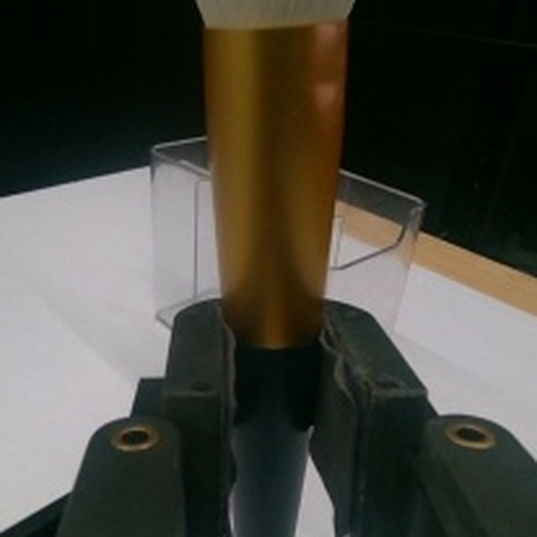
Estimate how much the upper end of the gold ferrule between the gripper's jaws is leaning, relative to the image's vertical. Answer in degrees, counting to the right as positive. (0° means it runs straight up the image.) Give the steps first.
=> Ends: upper 284,22; lower 270,345
Result: 2
